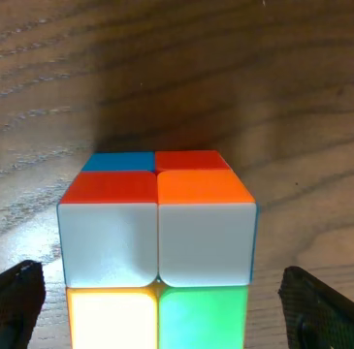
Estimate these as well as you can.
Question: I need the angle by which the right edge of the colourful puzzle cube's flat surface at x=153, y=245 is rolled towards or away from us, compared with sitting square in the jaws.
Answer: 3° away

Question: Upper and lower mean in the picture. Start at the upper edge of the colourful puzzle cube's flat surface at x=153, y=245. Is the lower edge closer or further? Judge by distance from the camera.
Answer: further

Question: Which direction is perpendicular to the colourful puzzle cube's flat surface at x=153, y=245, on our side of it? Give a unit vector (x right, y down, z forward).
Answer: (0.09, 0.27, -0.96)

